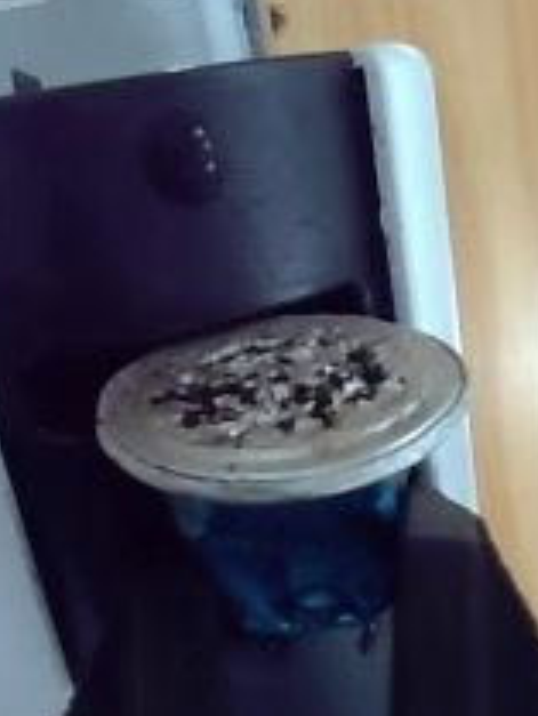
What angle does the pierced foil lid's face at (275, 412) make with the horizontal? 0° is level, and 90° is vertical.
72°
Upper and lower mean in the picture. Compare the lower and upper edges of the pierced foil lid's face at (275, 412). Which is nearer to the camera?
lower
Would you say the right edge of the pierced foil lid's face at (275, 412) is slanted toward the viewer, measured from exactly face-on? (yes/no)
yes
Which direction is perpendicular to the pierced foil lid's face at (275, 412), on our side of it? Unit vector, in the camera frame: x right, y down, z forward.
(-0.10, -0.86, -0.50)
